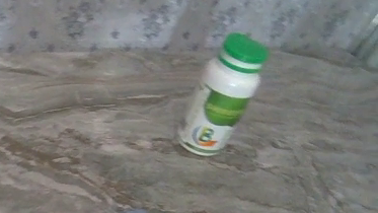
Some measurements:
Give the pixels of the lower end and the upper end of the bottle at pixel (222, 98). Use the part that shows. (197, 154) and (249, 36)
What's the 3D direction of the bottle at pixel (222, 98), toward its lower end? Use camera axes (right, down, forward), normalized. (-0.31, 0.86, 0.40)
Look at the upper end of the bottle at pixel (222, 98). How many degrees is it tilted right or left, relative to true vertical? left by 3 degrees
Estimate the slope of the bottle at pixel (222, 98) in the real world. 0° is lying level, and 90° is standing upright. 85 degrees
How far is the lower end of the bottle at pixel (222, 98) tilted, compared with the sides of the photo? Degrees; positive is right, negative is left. -24
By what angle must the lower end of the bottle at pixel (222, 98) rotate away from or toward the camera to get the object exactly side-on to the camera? turn it toward the camera by 22 degrees
